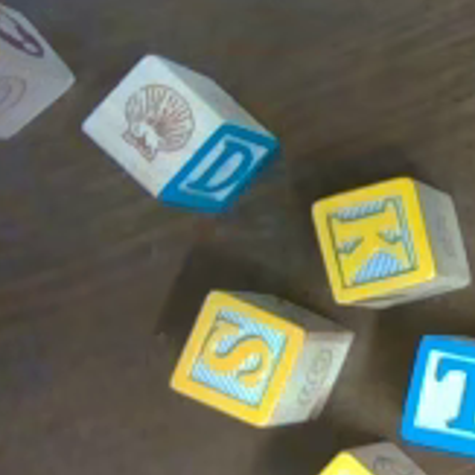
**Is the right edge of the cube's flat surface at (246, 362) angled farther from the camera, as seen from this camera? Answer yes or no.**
No

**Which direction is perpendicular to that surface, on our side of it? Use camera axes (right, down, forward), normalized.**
[-0.51, -0.10, -0.85]

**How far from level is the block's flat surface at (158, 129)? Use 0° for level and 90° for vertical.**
1°

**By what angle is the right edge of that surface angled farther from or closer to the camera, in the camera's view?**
Closer by 35°

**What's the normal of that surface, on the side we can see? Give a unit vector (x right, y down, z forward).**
[-0.52, -0.10, -0.85]

